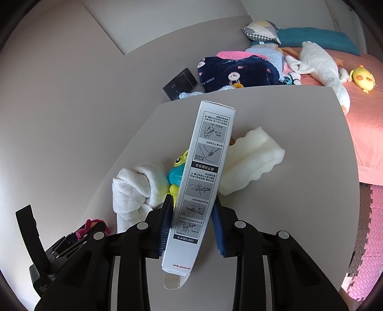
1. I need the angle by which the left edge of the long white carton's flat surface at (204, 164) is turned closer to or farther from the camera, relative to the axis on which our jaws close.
farther by 4°
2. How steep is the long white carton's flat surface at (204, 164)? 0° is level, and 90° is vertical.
48°
